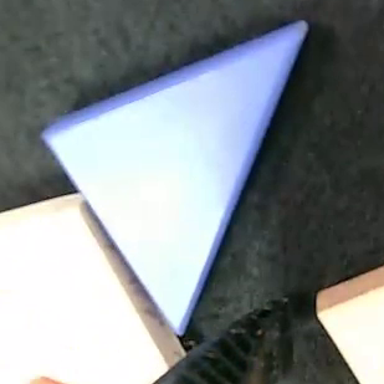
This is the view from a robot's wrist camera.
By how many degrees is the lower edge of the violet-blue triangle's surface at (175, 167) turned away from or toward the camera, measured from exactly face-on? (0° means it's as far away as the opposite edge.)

25° away.

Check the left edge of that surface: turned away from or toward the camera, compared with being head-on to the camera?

Away.

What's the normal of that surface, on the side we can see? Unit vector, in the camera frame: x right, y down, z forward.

x=-0.24, y=0.44, z=-0.87

